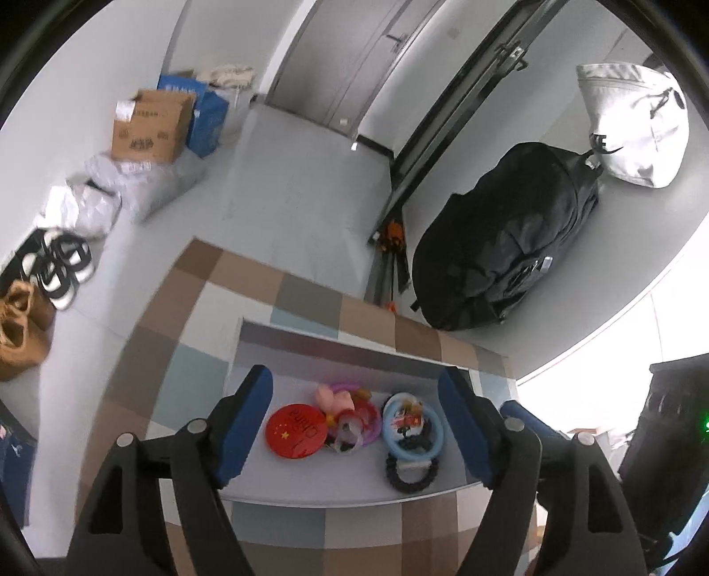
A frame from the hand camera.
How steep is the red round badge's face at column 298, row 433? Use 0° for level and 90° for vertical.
14 degrees
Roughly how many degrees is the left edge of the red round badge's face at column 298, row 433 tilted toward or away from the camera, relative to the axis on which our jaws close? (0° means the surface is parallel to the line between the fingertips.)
13 degrees toward the camera
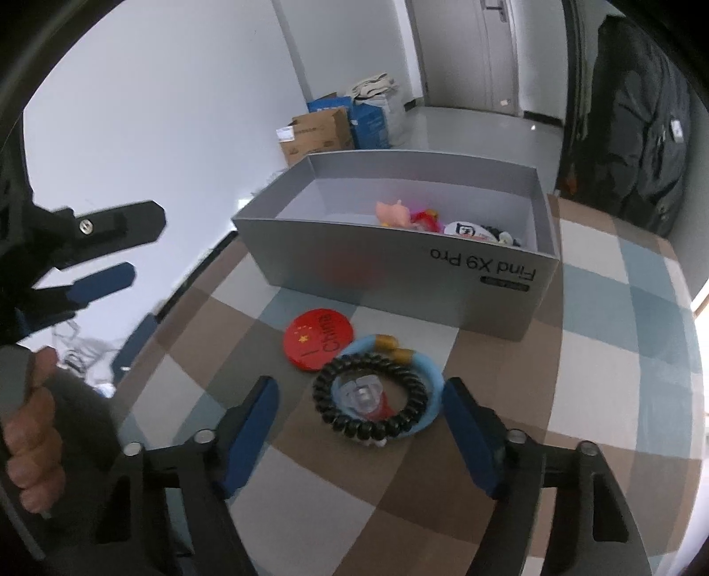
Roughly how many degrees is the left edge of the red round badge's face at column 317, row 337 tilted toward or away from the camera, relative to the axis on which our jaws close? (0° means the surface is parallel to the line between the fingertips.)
7 degrees away from the camera
